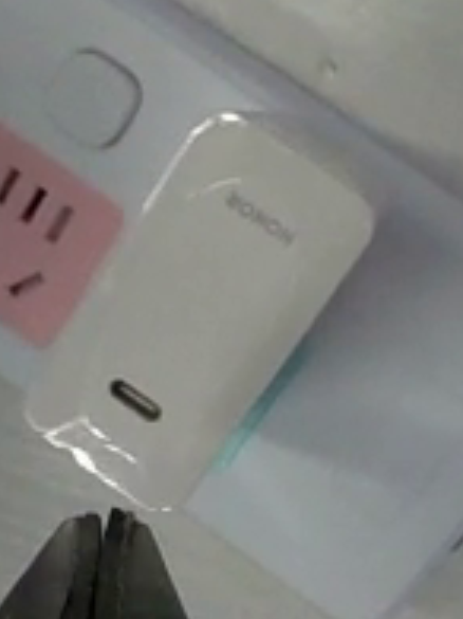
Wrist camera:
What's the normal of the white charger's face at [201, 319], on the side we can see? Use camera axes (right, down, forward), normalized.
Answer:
x=-0.22, y=0.18, z=-0.96
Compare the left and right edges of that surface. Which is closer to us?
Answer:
right
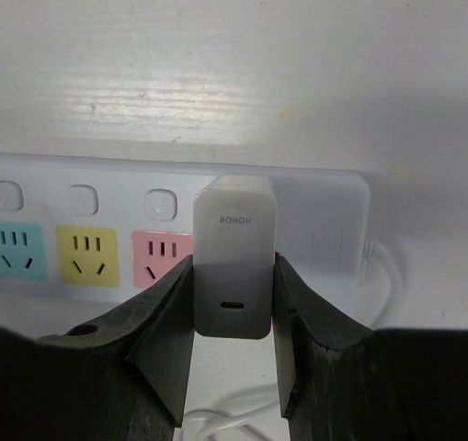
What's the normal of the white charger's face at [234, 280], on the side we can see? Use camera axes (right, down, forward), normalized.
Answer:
x=-0.08, y=0.23, z=-0.97
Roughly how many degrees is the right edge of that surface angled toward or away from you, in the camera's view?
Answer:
toward by 4°
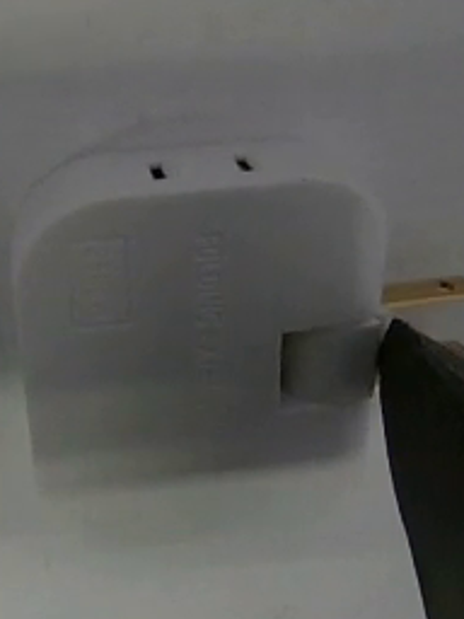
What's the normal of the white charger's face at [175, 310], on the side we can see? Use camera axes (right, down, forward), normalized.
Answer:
x=0.20, y=0.48, z=-0.85
